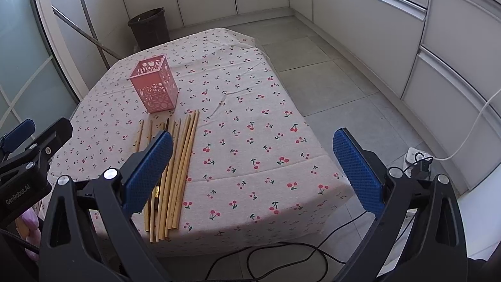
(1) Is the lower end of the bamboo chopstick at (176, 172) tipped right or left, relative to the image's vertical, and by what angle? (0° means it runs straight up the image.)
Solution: left by 10 deg
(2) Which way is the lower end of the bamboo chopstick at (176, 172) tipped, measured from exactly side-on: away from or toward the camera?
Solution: toward
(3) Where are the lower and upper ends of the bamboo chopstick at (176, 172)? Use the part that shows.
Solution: (168, 229) and (188, 114)
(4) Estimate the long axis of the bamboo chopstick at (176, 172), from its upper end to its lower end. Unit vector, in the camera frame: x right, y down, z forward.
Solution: x=0.05, y=0.81, z=-0.58
